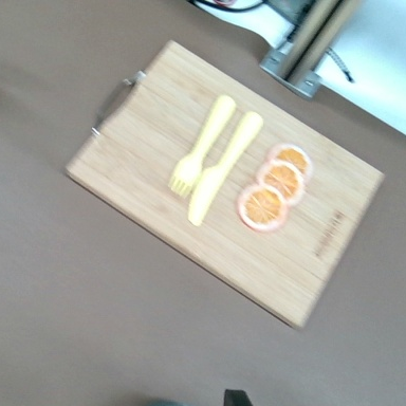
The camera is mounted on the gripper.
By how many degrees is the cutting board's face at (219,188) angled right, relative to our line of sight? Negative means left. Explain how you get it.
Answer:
Normal (right, down, forward): [0.25, -0.37, -0.90]
Result: 18
